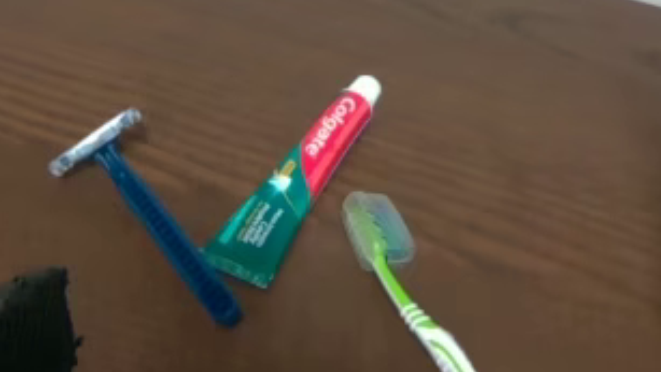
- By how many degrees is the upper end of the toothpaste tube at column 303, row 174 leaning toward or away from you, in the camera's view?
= 38 degrees away from me
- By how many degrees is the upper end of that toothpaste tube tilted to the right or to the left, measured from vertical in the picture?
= 37 degrees to the right
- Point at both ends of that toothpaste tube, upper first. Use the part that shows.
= column 374, row 79 and column 227, row 275
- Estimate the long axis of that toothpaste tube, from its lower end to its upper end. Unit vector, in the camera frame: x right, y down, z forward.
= [0.46, -0.65, 0.60]
